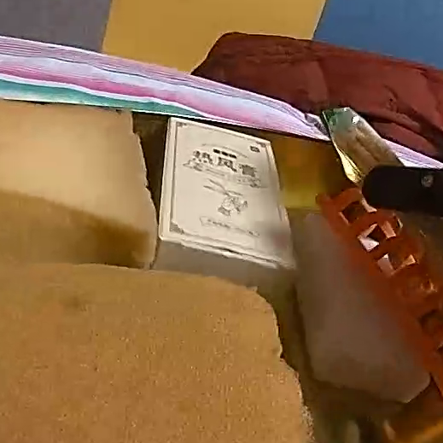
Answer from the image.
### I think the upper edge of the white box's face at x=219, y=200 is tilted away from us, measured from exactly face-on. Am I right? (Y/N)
Y

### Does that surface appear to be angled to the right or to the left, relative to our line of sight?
right

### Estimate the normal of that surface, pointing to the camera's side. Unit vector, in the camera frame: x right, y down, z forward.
[0.33, -0.75, -0.57]

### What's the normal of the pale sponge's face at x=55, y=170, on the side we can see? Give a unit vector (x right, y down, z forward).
[0.38, -0.72, -0.58]

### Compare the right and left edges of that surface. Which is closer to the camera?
left

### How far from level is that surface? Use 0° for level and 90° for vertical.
1 degree

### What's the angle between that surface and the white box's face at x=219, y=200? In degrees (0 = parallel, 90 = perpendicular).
3 degrees

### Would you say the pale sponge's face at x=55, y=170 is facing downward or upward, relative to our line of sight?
up

